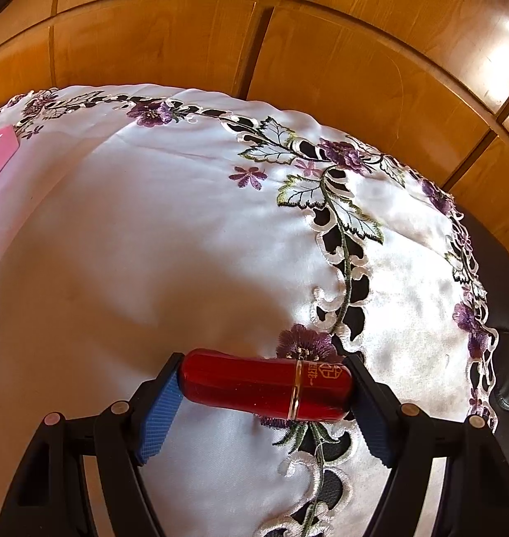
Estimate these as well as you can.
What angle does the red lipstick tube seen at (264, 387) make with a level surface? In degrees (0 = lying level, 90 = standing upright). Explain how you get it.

Ends: left (178, 374); right (352, 393)
Axis, right to left (right, down, forward): (-0.99, -0.07, 0.14)
Up: (0.22, -0.50, -0.84)
Result: 18°

